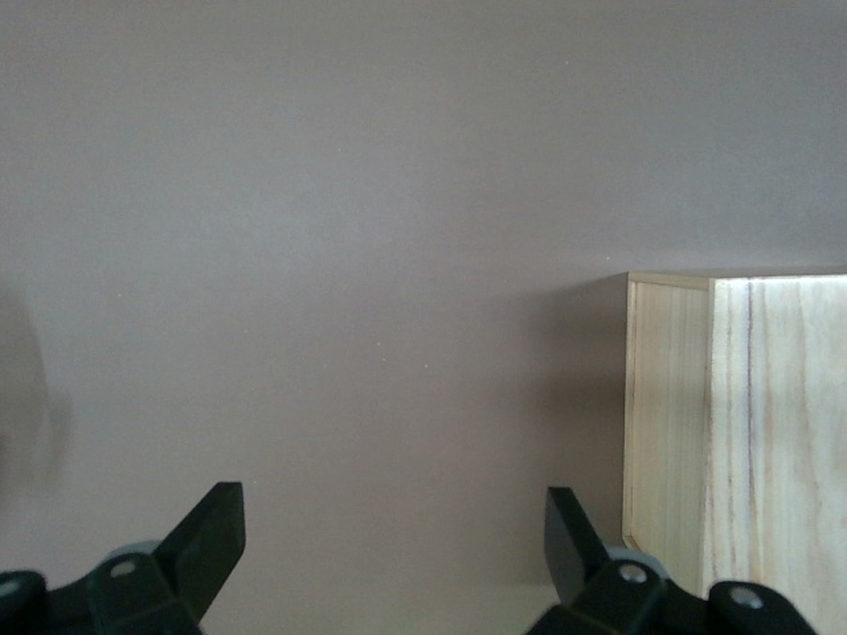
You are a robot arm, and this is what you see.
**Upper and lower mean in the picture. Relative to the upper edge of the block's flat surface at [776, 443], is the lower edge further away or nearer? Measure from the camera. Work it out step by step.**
Normal (right, down, forward): (-0.05, 0.10, -0.99)
Result: further away

